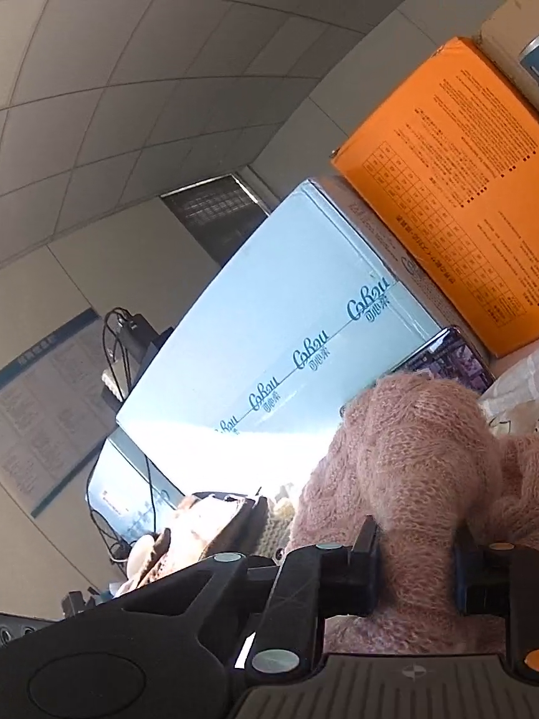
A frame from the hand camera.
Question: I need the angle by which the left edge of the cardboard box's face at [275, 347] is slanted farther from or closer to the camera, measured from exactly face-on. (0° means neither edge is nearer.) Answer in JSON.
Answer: {"direction": "farther", "degrees": 28}

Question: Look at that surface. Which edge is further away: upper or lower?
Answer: lower

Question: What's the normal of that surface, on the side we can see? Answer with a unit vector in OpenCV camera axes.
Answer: [-0.45, 0.36, -0.82]

